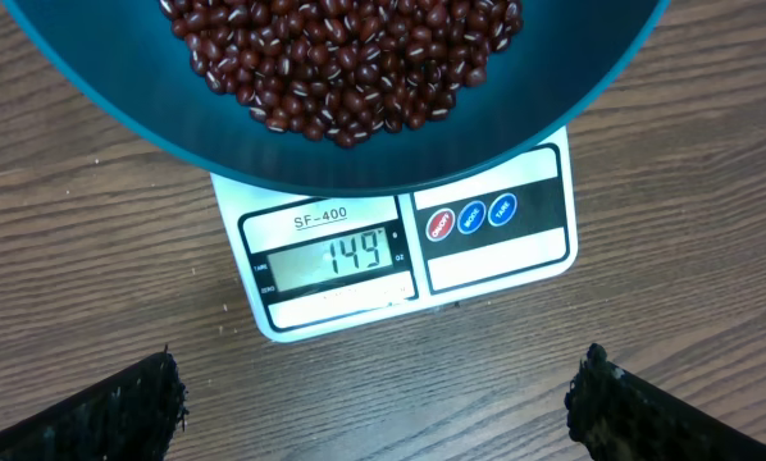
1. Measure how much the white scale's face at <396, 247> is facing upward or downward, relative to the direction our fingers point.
Up by 13 degrees
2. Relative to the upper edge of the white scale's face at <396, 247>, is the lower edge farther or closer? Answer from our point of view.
Farther
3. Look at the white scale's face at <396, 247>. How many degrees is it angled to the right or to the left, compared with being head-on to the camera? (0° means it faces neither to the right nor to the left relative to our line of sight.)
Right by 8 degrees
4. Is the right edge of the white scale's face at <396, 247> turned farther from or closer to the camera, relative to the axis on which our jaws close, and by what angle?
Farther by 6 degrees
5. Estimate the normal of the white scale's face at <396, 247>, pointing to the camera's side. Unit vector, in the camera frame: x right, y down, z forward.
x=0.10, y=0.22, z=-0.97
